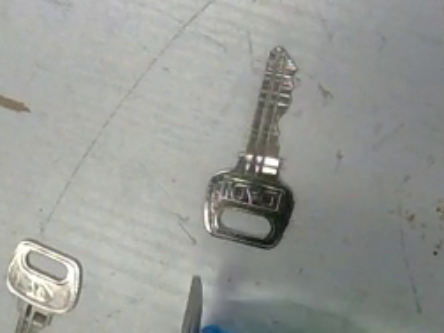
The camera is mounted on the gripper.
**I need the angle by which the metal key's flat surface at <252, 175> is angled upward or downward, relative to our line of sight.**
10 degrees down

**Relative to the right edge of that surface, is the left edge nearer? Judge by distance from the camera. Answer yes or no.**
no

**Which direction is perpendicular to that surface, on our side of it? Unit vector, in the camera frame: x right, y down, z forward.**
[-0.18, 0.16, -0.97]

